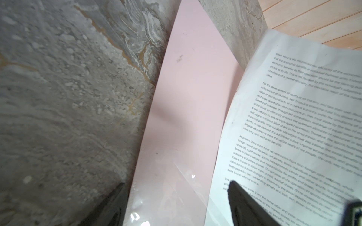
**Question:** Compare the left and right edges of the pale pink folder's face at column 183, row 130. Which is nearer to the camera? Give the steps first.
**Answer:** Normal (right, down, forward): x=0.66, y=-0.03, z=-0.75
Result: The left edge

